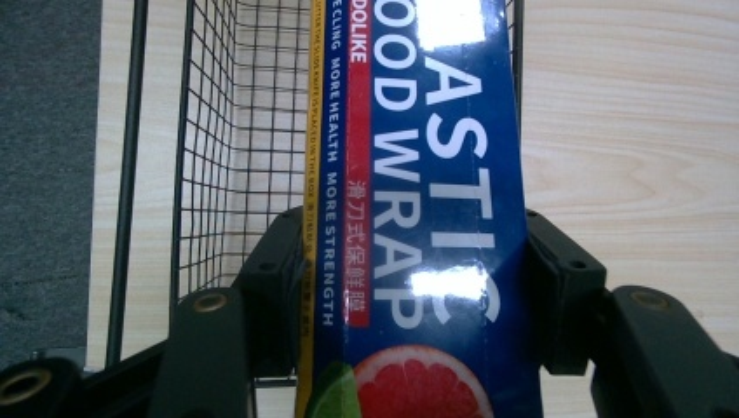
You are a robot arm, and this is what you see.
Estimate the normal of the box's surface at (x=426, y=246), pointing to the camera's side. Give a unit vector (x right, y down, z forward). [0.18, -0.22, -0.96]
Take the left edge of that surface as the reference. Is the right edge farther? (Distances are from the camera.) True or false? True.
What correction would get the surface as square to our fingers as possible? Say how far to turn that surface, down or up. Turn it 30 degrees down.
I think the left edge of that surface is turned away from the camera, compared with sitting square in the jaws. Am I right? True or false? False.
